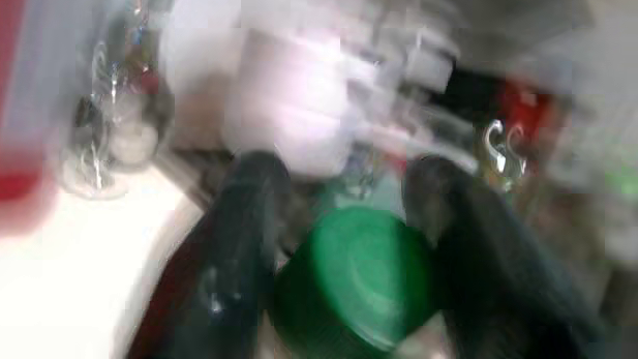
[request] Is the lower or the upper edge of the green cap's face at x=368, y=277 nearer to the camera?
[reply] The lower edge
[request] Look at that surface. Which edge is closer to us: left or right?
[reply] The left edge
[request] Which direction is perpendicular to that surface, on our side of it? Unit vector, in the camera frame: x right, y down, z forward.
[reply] [0.34, -0.62, -0.71]
